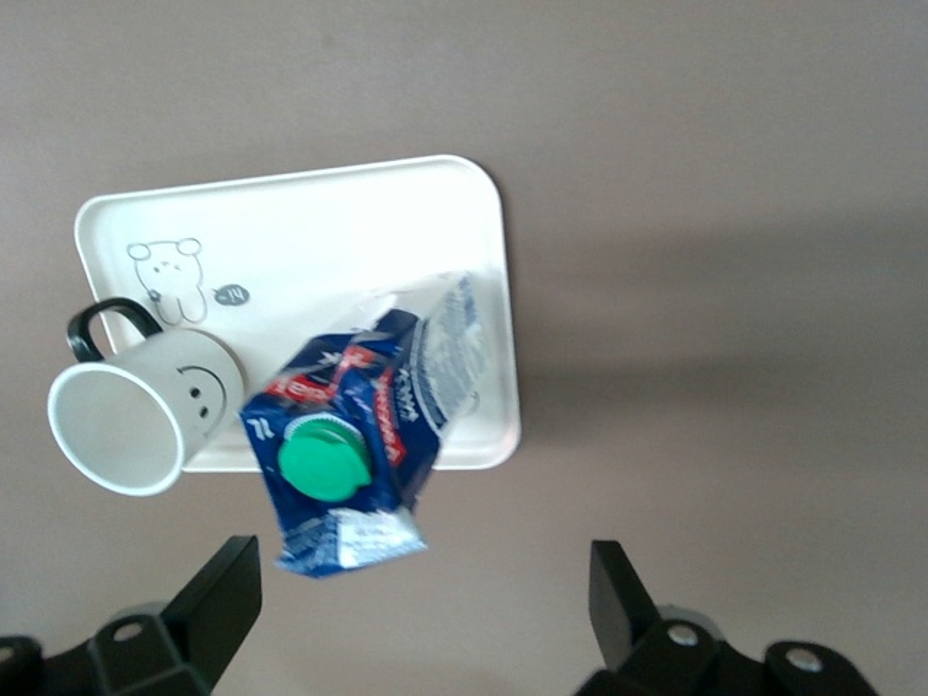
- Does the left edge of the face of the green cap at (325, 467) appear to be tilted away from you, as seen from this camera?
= yes
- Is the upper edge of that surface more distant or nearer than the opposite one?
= nearer
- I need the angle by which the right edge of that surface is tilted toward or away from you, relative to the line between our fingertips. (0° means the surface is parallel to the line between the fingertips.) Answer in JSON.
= {"direction": "toward", "degrees": 8}
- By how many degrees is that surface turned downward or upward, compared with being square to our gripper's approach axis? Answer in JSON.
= {"direction": "down", "degrees": 15}
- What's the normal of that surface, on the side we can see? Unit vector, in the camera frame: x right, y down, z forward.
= x=-0.14, y=0.36, z=-0.92
